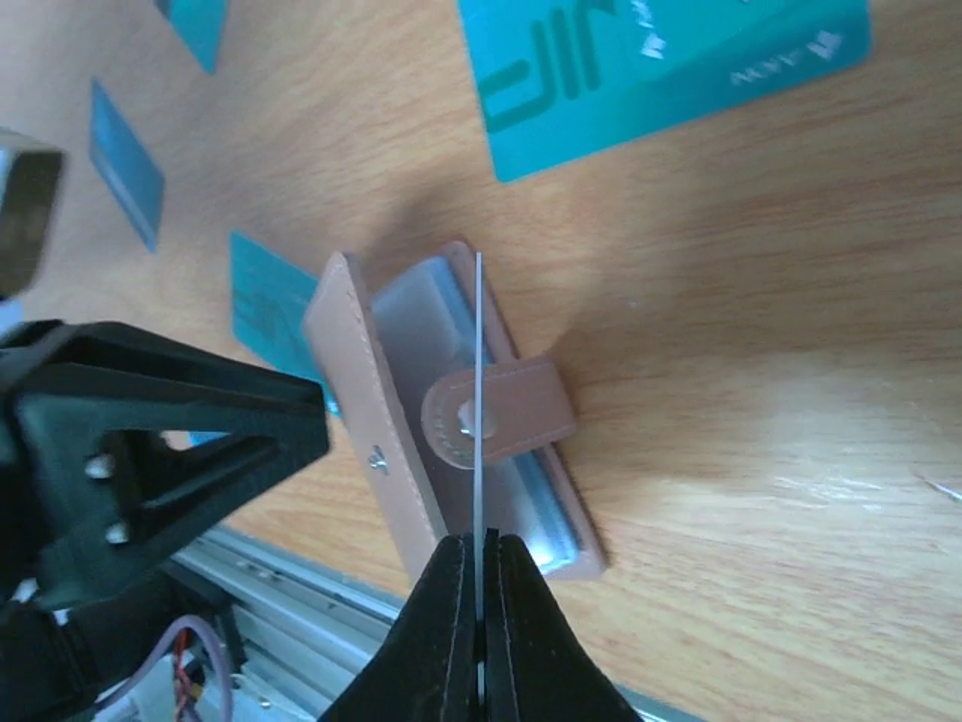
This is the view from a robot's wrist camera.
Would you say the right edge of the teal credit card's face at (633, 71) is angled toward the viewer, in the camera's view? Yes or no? yes
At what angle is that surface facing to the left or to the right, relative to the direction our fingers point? left by 41°
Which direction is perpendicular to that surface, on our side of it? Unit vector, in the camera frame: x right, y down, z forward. (-0.65, 0.27, -0.71)
